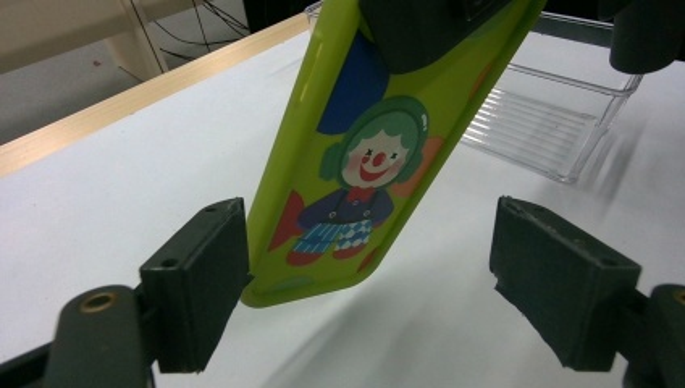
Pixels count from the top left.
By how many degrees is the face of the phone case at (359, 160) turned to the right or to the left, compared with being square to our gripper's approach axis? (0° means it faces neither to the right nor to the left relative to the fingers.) 33 deg right
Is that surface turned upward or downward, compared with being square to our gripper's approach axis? Down
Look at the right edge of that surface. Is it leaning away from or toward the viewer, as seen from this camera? Away
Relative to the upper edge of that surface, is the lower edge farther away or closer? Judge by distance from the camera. Farther away
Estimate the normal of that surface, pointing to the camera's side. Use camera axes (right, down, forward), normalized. [0.50, 0.62, -0.60]
